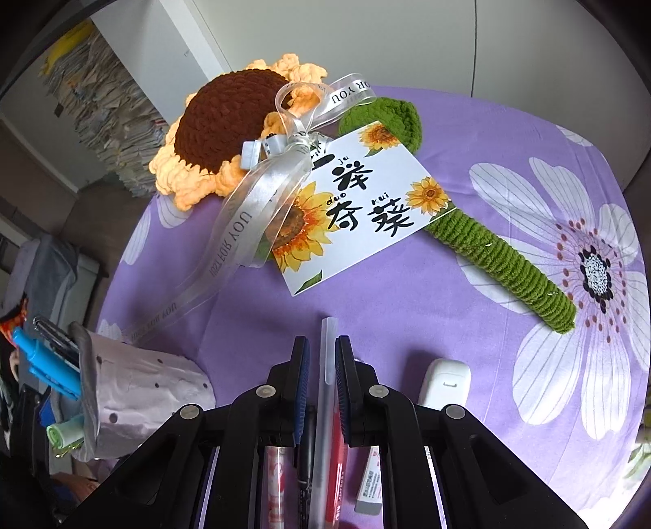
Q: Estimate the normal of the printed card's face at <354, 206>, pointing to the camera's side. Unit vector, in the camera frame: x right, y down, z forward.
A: x=-0.24, y=-0.27, z=-0.93
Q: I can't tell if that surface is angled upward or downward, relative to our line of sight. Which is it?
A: Up
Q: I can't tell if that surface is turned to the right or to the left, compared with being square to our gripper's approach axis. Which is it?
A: Left
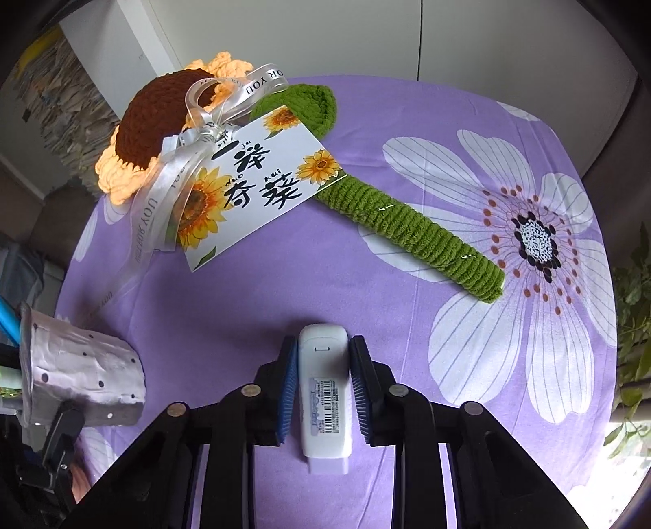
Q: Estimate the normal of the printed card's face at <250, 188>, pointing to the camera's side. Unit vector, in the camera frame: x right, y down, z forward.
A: x=-0.13, y=-0.26, z=-0.96
